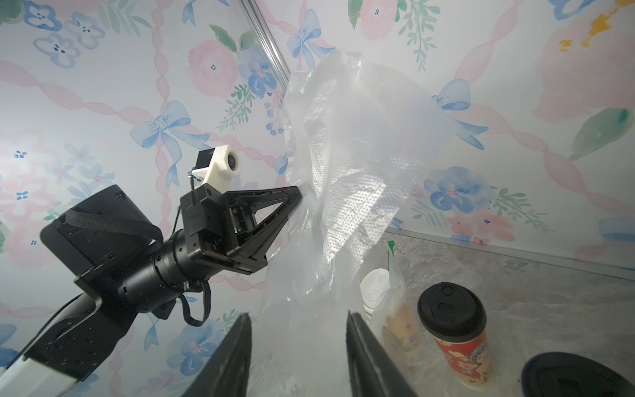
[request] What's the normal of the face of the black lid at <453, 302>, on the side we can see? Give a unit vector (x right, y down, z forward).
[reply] (-0.47, -0.79, -0.39)
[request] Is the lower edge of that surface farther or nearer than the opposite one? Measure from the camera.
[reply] Nearer.
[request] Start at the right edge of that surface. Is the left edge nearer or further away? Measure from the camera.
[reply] Further away.
